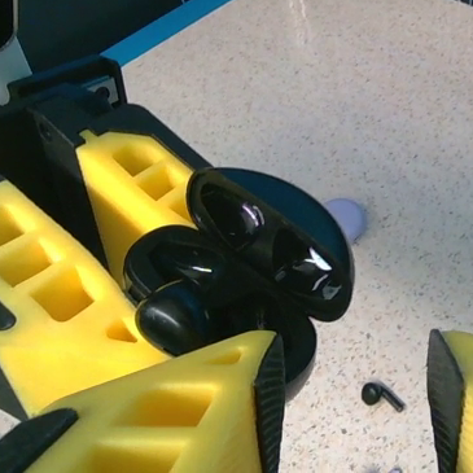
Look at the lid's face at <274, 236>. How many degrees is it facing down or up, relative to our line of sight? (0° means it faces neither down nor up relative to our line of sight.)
Down by 16°.
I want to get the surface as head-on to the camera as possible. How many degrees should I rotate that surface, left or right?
Turn it right by 34°.
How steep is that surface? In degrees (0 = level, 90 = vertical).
50°.
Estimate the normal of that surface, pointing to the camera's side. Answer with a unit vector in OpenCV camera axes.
(-0.60, 0.23, -0.76)
